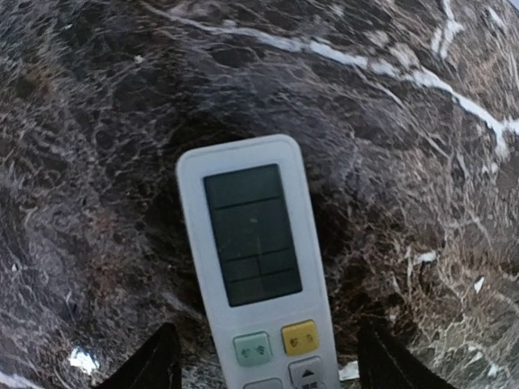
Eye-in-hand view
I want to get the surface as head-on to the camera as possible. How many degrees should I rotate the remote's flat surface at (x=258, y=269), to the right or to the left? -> Turn it to the left by 6 degrees.
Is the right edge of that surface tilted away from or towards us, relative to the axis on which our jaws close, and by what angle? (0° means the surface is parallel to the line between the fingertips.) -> Away from us by 7 degrees.
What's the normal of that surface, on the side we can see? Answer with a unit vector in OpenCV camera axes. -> x=0.10, y=-0.02, z=-0.99
